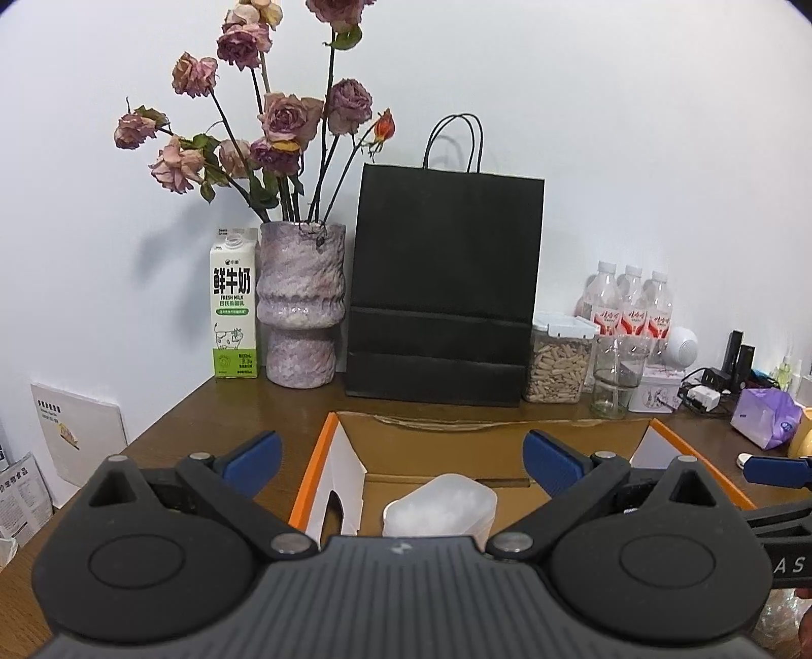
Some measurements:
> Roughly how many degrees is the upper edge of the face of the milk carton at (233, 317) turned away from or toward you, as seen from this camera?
Toward by 11°.
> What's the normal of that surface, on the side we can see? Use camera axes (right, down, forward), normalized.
(0.23, 0.22, -0.95)
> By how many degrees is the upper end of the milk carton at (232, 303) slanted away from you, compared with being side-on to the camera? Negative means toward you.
-8
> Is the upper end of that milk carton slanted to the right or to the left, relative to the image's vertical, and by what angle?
0°.
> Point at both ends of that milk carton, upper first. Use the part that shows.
(233, 227) and (235, 378)
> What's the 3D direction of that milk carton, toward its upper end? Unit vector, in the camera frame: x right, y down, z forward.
(0.07, -0.98, -0.20)
